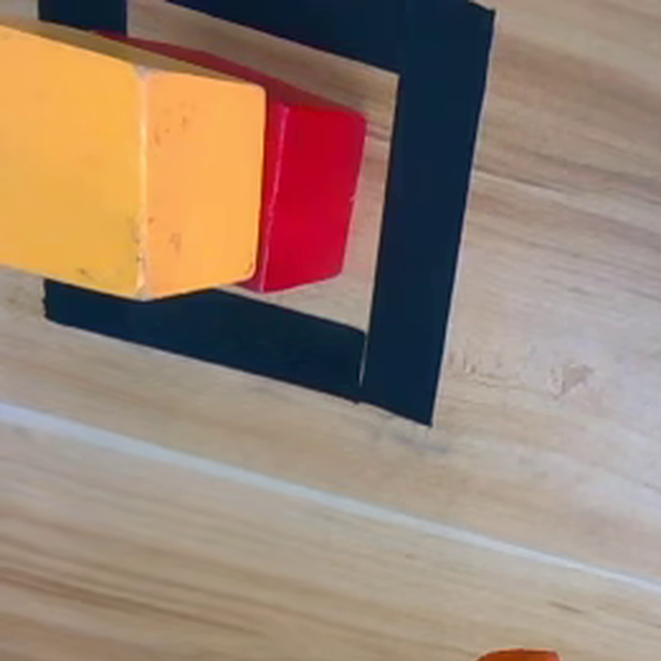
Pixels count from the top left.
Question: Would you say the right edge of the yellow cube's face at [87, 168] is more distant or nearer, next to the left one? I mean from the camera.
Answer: nearer

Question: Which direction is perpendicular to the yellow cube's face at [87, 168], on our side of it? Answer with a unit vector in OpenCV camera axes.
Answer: (-0.42, 0.19, -0.89)

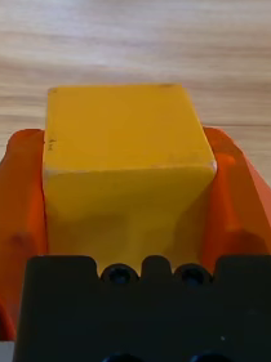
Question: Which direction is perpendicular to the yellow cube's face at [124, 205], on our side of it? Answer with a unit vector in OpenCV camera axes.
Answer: (0.09, 0.62, -0.78)

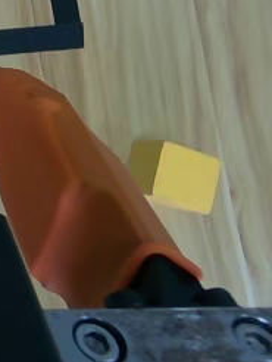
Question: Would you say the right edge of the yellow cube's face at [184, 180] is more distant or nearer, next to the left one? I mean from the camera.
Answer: more distant

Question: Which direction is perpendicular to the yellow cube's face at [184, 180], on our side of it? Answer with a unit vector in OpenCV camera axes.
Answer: (0.45, 0.05, -0.89)

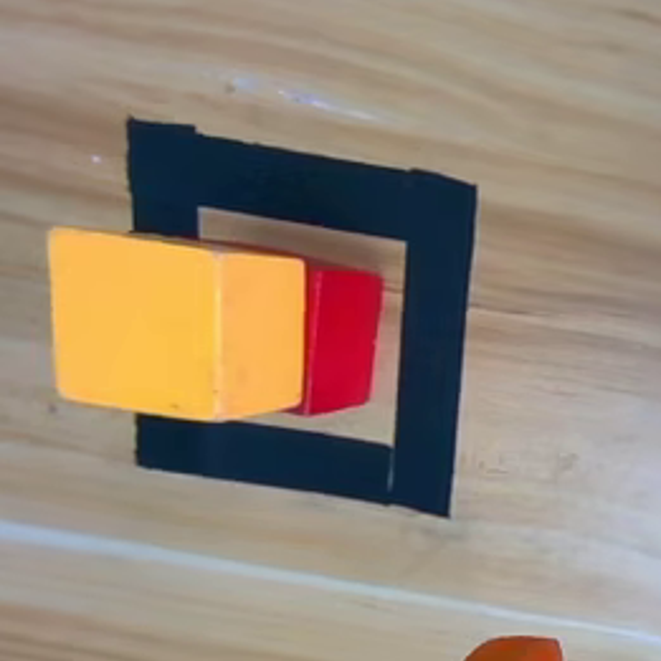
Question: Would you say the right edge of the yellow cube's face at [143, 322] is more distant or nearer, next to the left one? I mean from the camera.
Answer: nearer

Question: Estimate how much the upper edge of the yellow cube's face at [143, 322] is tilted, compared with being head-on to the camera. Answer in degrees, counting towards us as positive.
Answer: 6

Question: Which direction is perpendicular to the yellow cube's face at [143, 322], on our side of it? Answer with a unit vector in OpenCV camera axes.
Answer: (-0.43, 0.07, -0.90)

